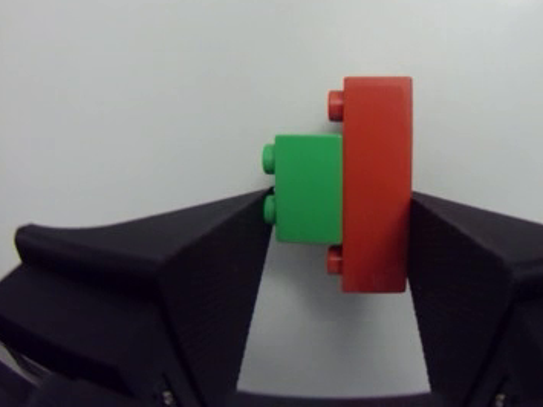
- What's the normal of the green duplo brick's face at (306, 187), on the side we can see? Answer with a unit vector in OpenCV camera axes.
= (-0.25, 0.13, -0.96)
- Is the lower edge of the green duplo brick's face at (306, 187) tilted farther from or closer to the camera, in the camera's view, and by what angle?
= farther by 5°
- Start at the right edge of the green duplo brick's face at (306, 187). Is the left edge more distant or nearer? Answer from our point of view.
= more distant
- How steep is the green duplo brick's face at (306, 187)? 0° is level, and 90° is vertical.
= 4°
